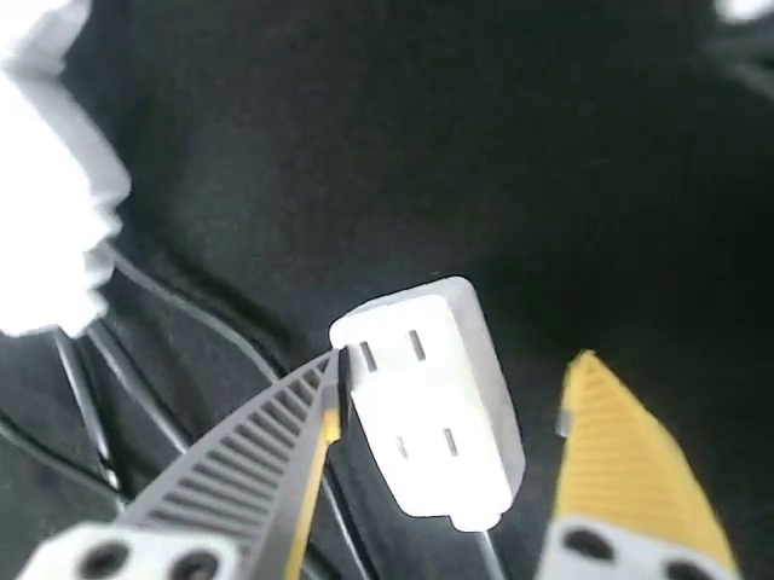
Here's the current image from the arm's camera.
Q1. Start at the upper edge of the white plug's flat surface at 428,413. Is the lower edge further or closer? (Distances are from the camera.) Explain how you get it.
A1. Normal (right, down, forward): [-0.29, 0.25, -0.92]
Result: further

